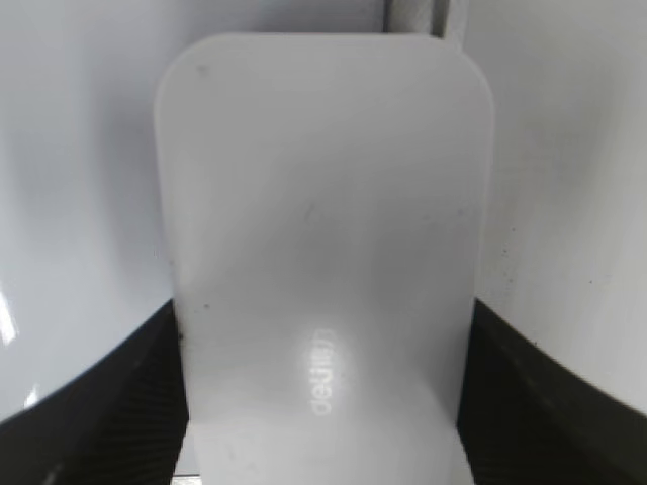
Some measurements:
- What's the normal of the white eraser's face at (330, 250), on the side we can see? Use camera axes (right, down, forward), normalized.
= (0.00, 0.39, -0.92)
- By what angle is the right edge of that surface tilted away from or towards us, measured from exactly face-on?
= away from us by 1°
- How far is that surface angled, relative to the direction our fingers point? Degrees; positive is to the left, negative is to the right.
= 2
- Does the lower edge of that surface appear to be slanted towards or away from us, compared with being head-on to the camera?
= away from us
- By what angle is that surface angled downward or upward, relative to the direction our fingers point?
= upward by 3°
